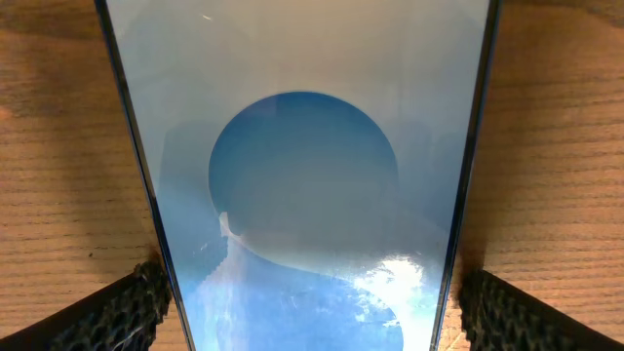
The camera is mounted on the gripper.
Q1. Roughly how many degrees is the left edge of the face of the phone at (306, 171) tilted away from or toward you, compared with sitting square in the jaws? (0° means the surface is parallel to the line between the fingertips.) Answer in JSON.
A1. {"direction": "away", "degrees": 1}

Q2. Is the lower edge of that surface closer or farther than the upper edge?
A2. farther

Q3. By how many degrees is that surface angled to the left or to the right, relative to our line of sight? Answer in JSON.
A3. {"direction": "left", "degrees": 3}

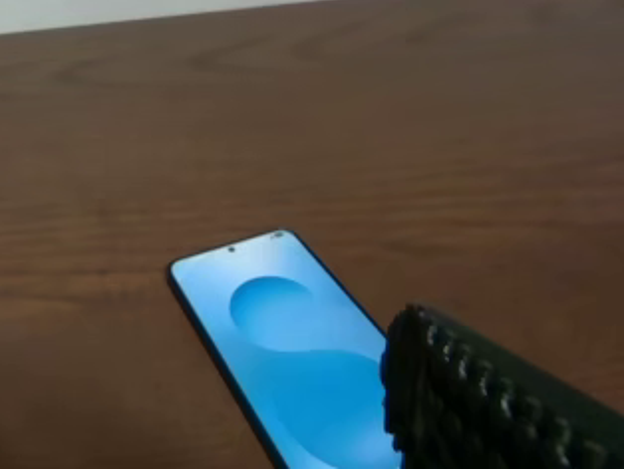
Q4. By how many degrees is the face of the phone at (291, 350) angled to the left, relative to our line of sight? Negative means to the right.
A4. -9

